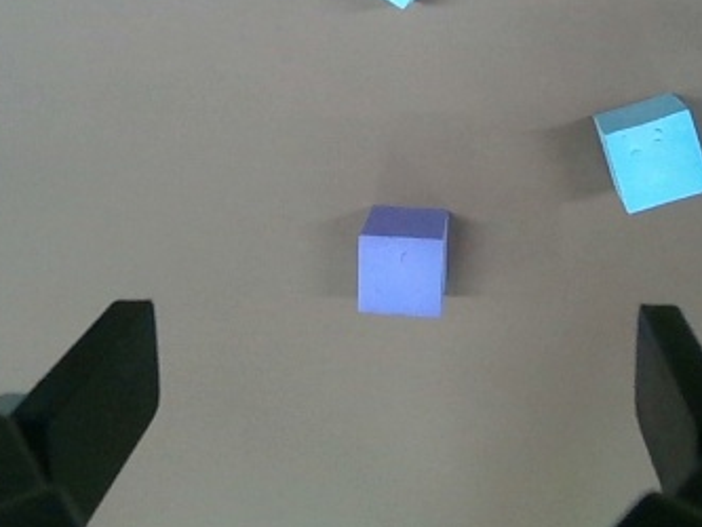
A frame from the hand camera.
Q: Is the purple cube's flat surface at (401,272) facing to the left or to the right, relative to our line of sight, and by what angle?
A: 7° left
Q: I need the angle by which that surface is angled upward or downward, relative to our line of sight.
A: 24° down
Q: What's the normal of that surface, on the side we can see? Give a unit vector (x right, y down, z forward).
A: [-0.17, 0.39, -0.90]
